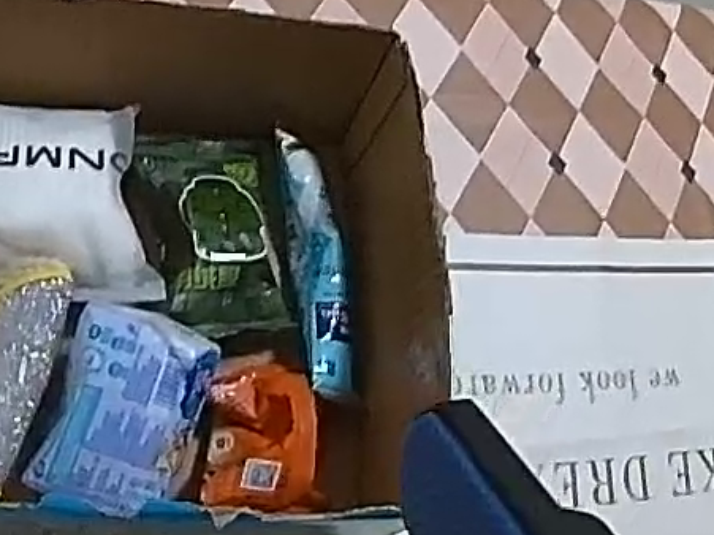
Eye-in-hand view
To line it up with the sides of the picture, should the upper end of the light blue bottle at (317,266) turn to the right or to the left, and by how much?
Turn it to the right by 9°.
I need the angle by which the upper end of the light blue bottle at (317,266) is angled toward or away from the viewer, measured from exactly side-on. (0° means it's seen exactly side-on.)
Away from the viewer by 25°.
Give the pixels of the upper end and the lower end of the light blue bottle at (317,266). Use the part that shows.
(292,131) and (337,402)
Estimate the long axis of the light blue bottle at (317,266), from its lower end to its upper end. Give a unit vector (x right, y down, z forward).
(-0.18, -0.89, 0.41)
